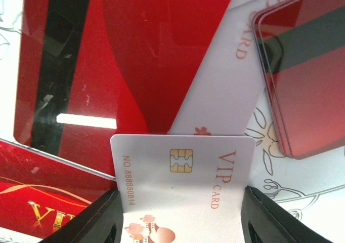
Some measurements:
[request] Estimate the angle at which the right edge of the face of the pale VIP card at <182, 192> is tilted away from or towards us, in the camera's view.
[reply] 0°.
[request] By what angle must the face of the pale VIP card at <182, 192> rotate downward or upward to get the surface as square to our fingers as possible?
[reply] Turn it up by 2°.
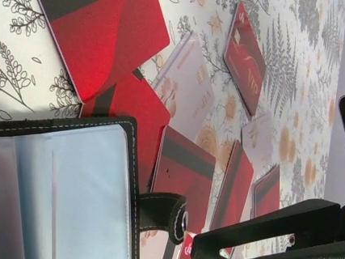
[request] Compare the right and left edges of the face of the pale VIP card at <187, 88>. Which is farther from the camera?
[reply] Right.
